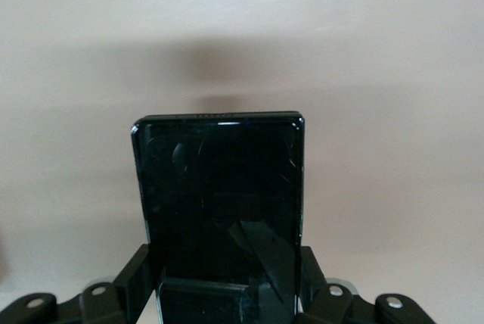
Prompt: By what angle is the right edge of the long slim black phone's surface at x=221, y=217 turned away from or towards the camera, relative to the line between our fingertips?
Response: Towards the camera by 1°

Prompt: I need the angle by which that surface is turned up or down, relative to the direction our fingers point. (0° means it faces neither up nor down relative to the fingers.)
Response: Down by 10°

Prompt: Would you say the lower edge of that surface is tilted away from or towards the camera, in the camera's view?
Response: Away from the camera

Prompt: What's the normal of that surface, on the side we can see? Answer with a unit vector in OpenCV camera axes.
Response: (-0.03, 0.32, -0.95)

